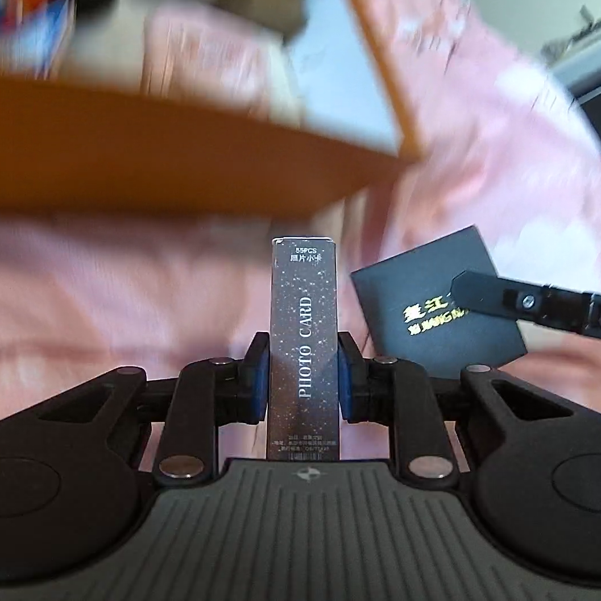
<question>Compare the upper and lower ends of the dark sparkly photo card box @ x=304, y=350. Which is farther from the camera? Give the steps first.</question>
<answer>Ends: lower x=308, y=462; upper x=300, y=236
Axis, upper to lower (right, down, forward): [0.03, 0.94, -0.33]
Result: The upper end</answer>
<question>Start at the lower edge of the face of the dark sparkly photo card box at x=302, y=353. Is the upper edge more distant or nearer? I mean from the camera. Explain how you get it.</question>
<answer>Normal (right, down, forward): [0.02, -0.33, -0.94]
Result: More distant</answer>
